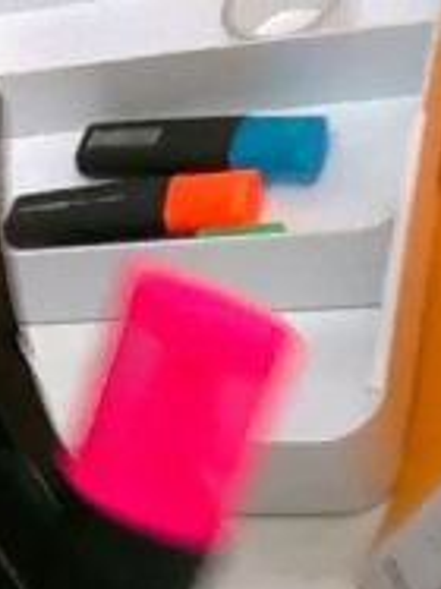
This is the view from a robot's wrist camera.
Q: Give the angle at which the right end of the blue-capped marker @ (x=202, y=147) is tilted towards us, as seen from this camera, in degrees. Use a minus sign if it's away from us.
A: 27
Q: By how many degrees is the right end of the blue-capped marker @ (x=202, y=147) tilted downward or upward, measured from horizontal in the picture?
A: 1° up.
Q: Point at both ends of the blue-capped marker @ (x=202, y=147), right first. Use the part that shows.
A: (x=329, y=145) and (x=76, y=148)
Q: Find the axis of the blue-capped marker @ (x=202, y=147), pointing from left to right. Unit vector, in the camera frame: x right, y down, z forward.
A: x=0.90, y=0.04, z=-0.44
